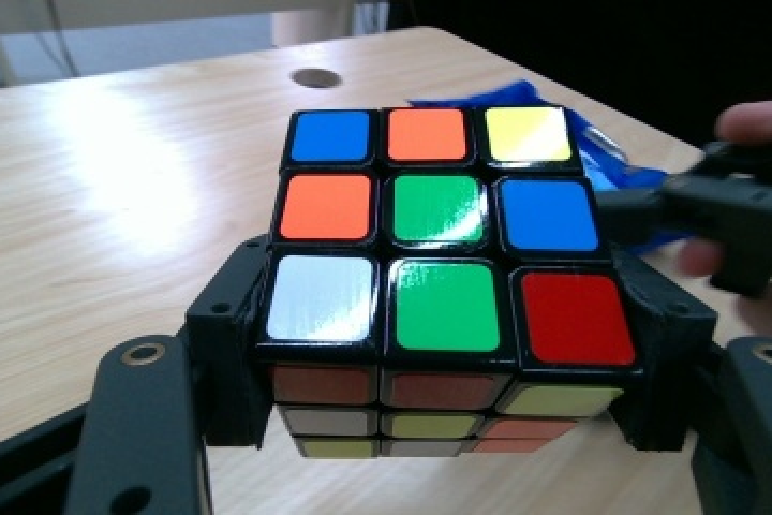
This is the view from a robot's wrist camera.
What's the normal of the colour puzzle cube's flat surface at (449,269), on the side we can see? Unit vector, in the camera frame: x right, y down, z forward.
[0.02, -0.50, -0.87]

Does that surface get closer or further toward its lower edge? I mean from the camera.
Closer

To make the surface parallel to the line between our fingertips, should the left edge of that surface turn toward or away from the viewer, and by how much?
0°

